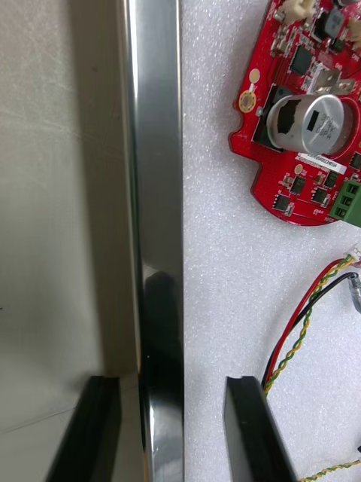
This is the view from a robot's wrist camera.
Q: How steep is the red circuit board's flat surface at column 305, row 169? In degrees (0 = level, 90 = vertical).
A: 3°.
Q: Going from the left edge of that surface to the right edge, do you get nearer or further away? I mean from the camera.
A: Further away.
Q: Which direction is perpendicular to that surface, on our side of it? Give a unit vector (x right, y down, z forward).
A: [0.39, 0.26, -0.88]
